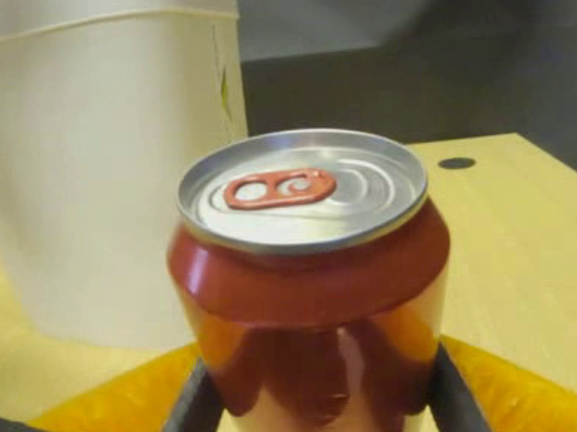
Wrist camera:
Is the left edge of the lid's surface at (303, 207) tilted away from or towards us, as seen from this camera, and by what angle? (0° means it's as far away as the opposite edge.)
away from us by 10°
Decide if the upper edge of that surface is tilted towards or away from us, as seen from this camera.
away from us
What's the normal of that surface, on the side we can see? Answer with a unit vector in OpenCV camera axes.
[-0.13, -0.75, -0.65]
